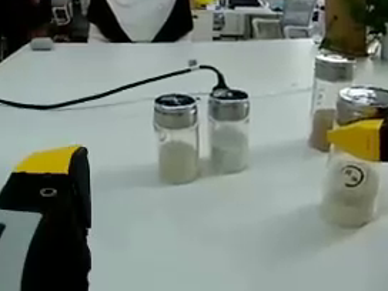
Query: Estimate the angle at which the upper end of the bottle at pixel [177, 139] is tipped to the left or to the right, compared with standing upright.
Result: 1° to the right.
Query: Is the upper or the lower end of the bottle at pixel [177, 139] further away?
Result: The lower end.
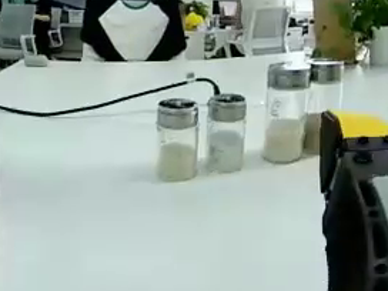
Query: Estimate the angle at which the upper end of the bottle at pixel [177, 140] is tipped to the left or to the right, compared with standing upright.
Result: 0°.
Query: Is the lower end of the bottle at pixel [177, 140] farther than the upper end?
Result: Yes.
